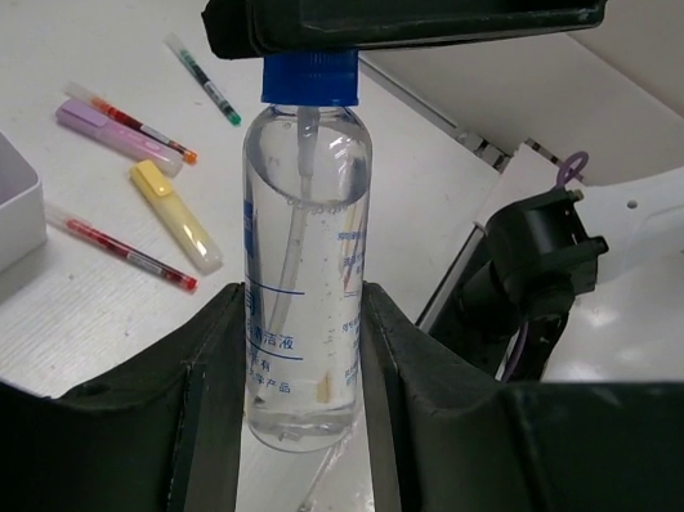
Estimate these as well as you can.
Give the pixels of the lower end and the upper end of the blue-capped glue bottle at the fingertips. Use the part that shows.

column 301, row 450 and column 314, row 50

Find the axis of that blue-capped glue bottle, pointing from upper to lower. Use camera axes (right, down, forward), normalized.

[-0.05, 0.97, 0.25]

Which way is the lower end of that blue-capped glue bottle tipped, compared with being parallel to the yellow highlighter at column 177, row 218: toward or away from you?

away

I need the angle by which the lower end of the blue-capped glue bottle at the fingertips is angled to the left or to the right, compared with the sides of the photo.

2 deg left

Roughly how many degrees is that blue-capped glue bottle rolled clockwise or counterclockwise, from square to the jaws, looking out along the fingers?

3 deg CW

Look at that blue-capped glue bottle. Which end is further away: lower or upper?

lower

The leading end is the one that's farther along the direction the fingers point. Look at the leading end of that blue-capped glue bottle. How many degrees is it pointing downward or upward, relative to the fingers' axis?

51 deg up

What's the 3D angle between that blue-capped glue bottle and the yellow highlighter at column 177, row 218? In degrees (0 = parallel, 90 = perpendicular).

46 deg

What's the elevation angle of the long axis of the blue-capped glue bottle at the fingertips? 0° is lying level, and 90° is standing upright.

45 deg

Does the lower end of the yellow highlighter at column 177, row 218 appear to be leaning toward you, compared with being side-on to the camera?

yes

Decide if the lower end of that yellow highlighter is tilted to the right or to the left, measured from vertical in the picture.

right

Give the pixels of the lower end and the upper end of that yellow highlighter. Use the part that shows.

column 215, row 270 and column 138, row 163

